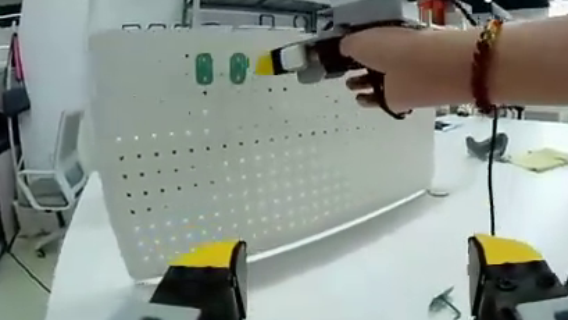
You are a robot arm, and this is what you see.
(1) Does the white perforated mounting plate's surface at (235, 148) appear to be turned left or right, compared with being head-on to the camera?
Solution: right
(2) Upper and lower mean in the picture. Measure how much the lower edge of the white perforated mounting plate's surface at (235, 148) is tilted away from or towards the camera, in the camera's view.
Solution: 12° away
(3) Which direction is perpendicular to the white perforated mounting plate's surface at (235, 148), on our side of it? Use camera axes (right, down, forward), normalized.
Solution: x=0.47, y=0.22, z=-0.86
